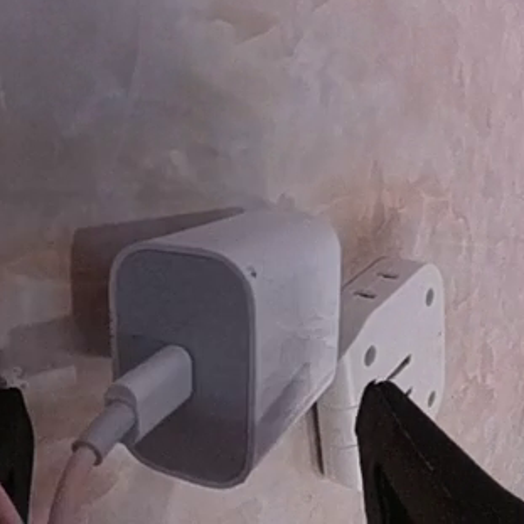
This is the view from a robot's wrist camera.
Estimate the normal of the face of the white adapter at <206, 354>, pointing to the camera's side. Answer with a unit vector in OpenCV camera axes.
(-0.21, 0.24, -0.95)
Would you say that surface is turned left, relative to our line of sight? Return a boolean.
True
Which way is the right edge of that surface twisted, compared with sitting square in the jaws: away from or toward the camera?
Toward.
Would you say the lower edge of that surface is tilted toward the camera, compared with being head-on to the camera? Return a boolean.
False
